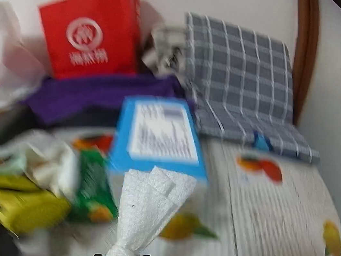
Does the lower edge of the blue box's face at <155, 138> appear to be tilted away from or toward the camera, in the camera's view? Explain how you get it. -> Normal (right, down, forward): (0.10, -0.85, -0.52)
Result: Toward
